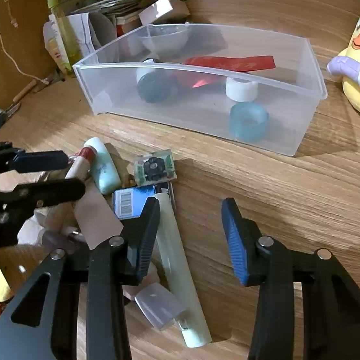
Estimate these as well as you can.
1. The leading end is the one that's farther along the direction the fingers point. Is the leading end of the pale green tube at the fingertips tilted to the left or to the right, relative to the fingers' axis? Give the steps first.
Ends: upper 158,193; lower 202,345
Axis, lower to upper (right, down, forward): (-0.25, -0.83, 0.50)
Fingers: (0.04, -0.37, 0.93)
Result: To the left.
